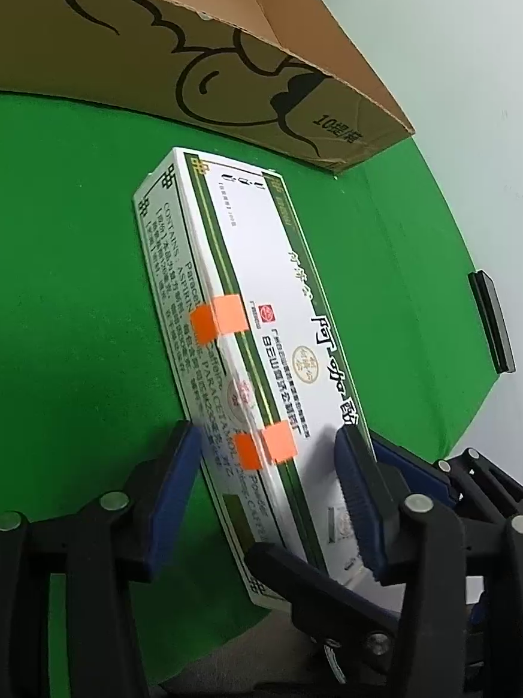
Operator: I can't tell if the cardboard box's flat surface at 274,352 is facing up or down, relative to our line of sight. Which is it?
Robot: Up.
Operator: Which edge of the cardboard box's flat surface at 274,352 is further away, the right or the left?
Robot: Right.
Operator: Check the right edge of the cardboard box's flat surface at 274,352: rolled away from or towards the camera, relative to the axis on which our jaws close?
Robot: Away.
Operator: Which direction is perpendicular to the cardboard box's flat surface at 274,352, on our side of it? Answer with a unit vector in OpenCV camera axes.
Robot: (0.62, -0.26, -0.74)
